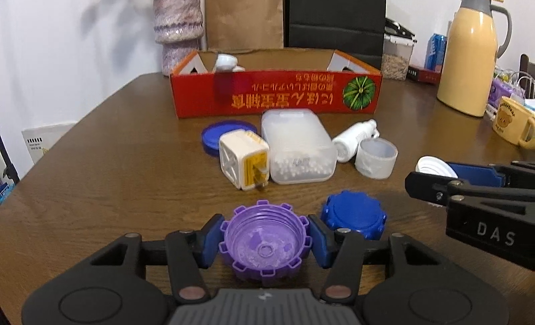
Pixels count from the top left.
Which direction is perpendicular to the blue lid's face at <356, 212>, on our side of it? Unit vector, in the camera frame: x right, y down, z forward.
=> x=0.02, y=-0.83, z=-0.56
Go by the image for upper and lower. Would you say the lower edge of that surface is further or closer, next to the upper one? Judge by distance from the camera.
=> closer
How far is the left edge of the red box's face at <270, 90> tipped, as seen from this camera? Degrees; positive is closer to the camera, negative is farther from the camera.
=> 7
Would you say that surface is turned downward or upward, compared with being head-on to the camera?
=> down
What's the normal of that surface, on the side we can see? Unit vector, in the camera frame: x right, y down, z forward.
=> x=0.11, y=0.60, z=-0.79
